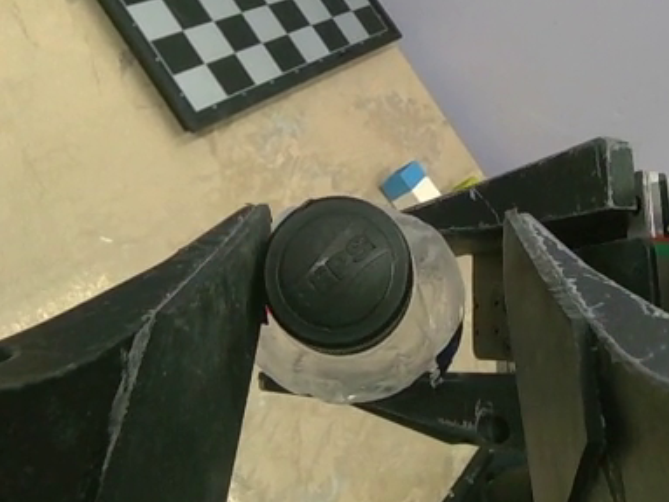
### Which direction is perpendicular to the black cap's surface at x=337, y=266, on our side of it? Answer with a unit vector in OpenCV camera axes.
x=-0.10, y=-0.21, z=-0.97

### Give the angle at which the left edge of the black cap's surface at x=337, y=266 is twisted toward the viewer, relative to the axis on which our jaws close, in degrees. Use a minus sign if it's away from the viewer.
0

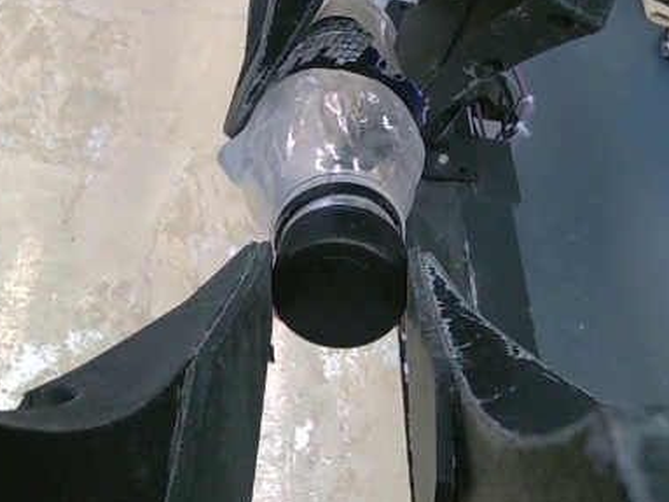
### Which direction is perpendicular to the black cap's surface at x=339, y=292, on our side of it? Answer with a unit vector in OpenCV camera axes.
x=-0.07, y=0.48, z=-0.88

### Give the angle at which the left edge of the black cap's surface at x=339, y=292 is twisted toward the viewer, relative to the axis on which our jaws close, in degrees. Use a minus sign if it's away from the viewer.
-2

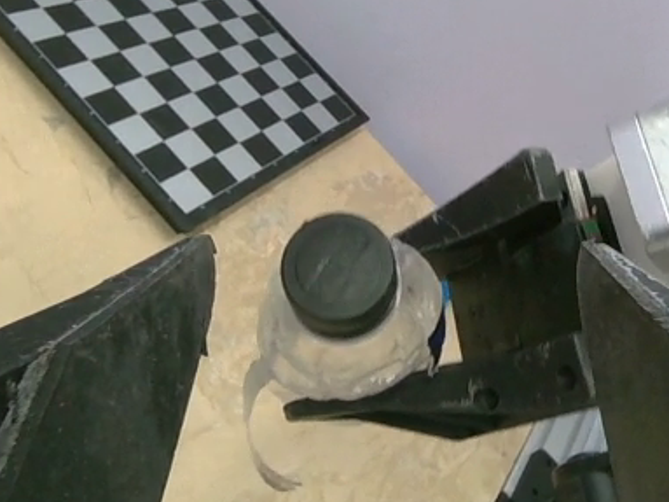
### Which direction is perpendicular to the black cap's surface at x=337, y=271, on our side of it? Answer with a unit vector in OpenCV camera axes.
x=0.05, y=-0.19, z=-0.98

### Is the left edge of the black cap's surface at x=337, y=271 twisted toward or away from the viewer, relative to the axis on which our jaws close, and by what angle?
Toward the viewer by 10°.

